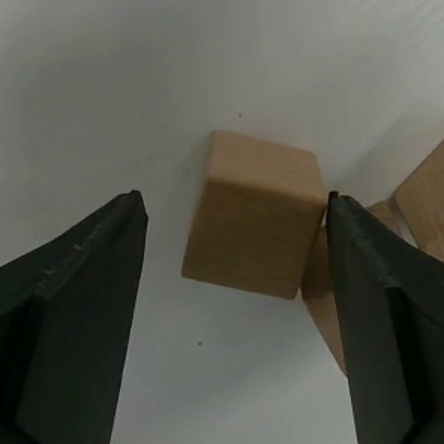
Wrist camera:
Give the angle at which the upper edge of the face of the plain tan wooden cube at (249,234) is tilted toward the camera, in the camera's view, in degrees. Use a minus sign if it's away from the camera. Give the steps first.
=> Normal (right, down, forward): x=-0.08, y=0.48, z=-0.87
Result: 30
